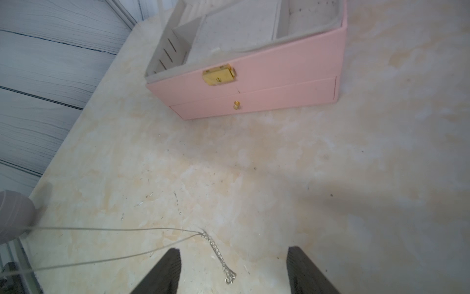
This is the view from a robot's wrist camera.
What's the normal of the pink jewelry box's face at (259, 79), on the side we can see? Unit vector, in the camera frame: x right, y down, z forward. x=-0.20, y=0.90, z=-0.37
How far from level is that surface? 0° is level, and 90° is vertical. 89°.
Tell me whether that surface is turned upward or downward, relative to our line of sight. Down.
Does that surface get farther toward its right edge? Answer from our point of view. No.
